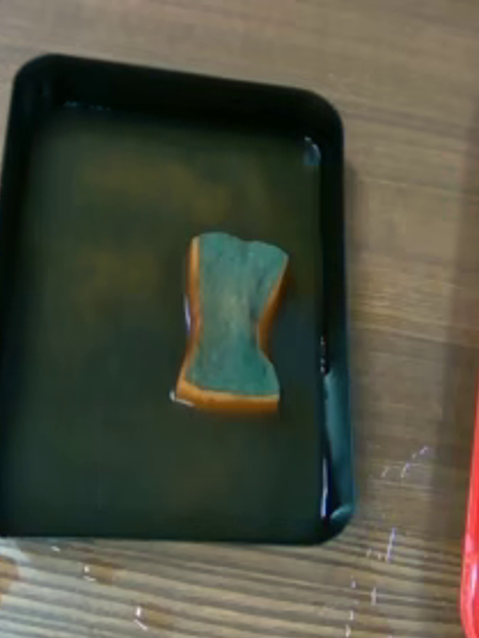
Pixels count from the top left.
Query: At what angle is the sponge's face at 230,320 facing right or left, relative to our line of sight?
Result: right by 8°
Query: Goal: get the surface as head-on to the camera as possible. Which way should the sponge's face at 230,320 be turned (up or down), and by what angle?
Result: turn it down by 21°
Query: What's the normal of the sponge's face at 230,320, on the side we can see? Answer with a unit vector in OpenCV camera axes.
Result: x=0.14, y=-0.35, z=-0.93
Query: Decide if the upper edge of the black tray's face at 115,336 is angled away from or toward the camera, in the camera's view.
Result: away from the camera
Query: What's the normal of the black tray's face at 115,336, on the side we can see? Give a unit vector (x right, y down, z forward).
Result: x=0.14, y=-0.39, z=-0.91
